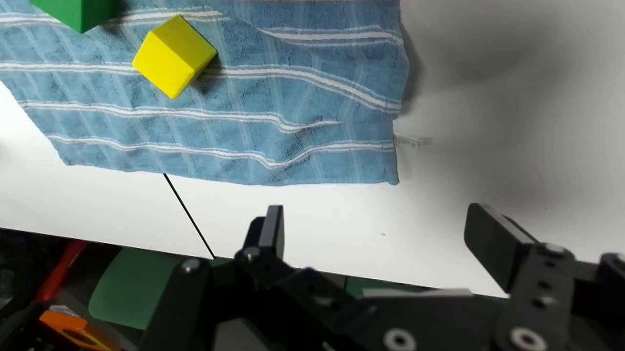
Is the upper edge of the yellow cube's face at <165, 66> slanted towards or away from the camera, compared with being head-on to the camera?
towards
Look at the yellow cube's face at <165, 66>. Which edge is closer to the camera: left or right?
right
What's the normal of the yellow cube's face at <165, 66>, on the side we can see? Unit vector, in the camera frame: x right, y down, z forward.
x=-0.23, y=0.63, z=-0.74
